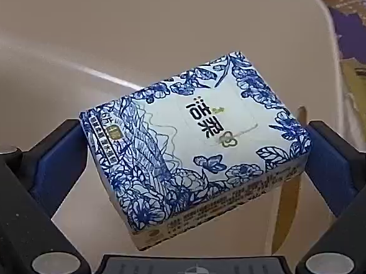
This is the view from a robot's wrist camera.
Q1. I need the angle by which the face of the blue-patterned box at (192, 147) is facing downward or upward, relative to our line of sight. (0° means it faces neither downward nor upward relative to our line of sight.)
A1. upward by 28 degrees

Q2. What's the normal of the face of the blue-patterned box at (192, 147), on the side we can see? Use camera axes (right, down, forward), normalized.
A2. [-0.02, -0.48, -0.87]

